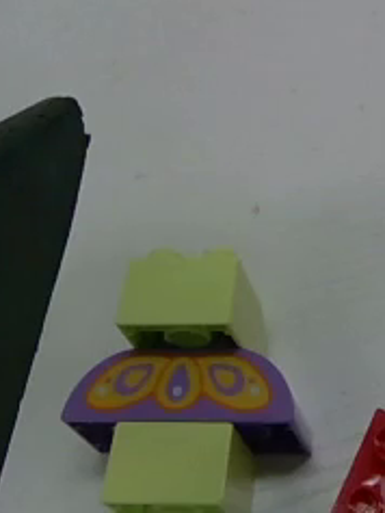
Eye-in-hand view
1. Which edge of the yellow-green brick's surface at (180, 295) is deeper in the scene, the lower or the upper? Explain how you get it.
Normal (right, down, forward): x=-0.26, y=-0.45, z=-0.85
Result: the upper edge
